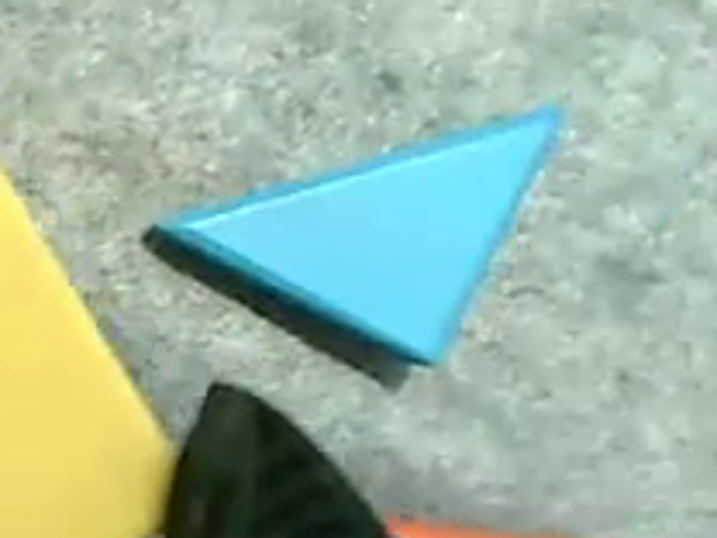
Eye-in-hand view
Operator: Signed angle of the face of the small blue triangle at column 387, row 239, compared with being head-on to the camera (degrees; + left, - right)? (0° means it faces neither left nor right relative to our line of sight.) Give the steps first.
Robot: Normal (right, down, forward): x=0.29, y=-0.01, z=-0.96
Result: -18
